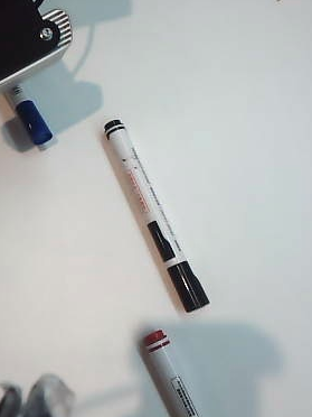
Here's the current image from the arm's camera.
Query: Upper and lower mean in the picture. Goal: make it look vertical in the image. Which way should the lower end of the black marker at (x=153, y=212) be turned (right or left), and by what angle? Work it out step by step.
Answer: Ends: lower (x=196, y=308); upper (x=111, y=121)
Result: Turn it left by 24 degrees.
